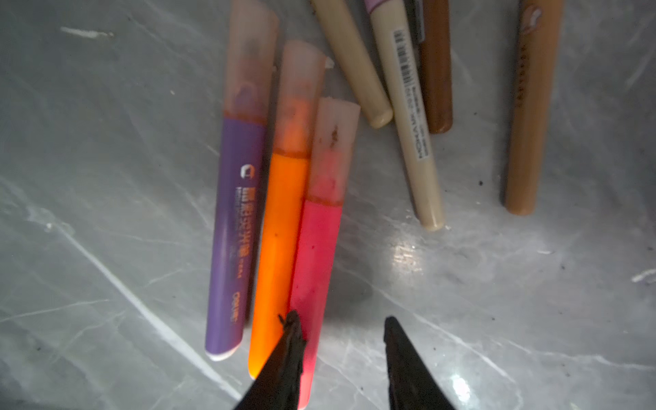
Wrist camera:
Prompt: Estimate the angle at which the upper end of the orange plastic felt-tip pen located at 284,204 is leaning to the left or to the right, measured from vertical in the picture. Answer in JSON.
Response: {"direction": "right", "degrees": 8}

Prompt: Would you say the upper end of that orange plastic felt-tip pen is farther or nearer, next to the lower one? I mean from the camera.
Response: Nearer.

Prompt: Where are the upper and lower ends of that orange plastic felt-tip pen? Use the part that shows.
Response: 307,43 and 261,378

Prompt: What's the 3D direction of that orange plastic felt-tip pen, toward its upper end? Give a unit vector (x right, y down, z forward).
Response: [0.17, -0.96, -0.20]

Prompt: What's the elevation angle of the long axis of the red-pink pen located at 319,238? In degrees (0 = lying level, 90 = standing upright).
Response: 3 degrees.

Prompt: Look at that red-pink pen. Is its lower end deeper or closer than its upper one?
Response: Deeper.

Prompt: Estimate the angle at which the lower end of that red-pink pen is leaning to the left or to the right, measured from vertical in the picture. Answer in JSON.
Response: {"direction": "left", "degrees": 6}

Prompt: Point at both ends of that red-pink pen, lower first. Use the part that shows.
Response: 300,409 and 335,99

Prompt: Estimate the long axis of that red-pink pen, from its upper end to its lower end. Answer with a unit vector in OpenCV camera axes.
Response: [-0.12, 0.97, 0.20]

